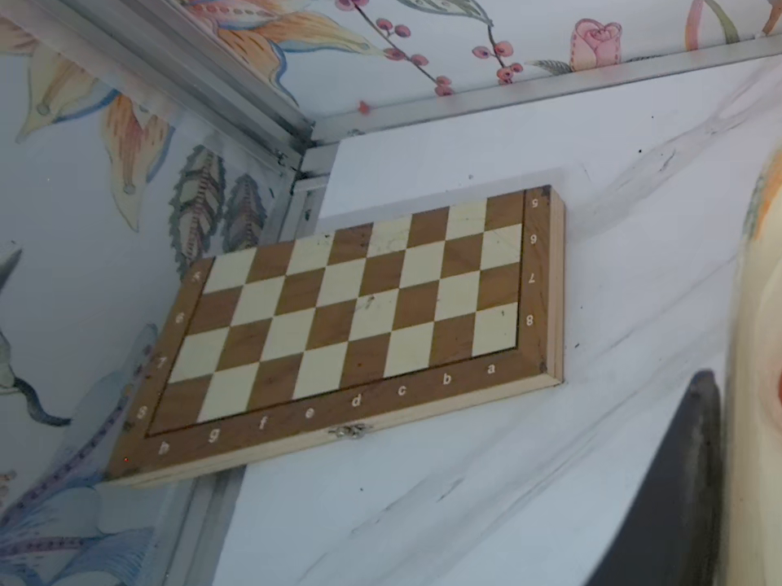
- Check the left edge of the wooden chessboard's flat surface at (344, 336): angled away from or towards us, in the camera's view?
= Away.
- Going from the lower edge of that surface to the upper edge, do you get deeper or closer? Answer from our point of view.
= Deeper.
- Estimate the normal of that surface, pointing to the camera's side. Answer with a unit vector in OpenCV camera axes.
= x=-0.52, y=-0.35, z=-0.78
